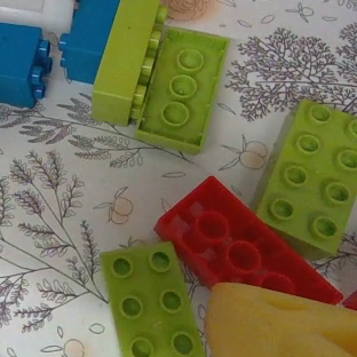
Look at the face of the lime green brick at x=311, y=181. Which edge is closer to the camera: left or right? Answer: Left.
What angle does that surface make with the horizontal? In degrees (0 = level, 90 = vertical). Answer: 2°.
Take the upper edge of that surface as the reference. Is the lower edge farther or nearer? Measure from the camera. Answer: Nearer.
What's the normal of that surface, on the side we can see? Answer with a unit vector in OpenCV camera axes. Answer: x=0.19, y=-0.33, z=-0.92
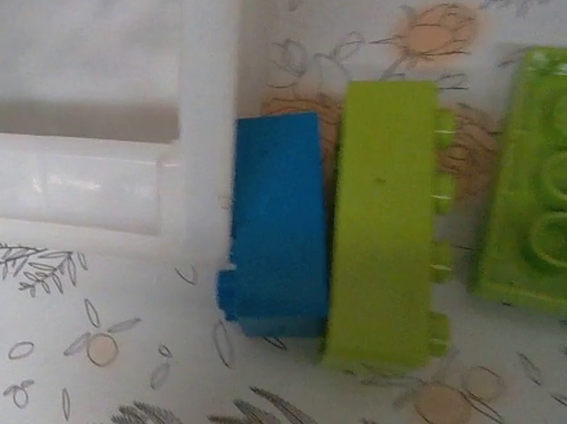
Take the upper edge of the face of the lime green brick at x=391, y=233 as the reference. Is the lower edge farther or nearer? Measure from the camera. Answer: Nearer.
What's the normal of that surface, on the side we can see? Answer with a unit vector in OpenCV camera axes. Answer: x=-0.01, y=-0.38, z=-0.92
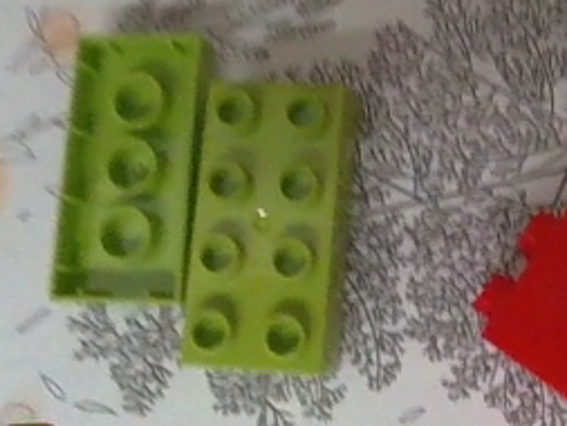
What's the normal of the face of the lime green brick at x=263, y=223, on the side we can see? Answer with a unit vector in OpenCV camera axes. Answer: x=-0.26, y=-0.13, z=-0.96
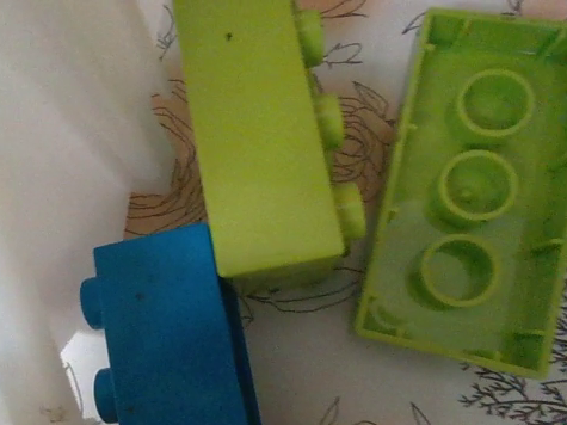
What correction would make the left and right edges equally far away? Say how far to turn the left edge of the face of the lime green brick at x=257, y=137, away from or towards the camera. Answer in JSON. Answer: {"turn": "towards", "degrees": 4}
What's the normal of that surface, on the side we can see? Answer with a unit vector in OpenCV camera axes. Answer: x=-0.01, y=-0.26, z=-0.97
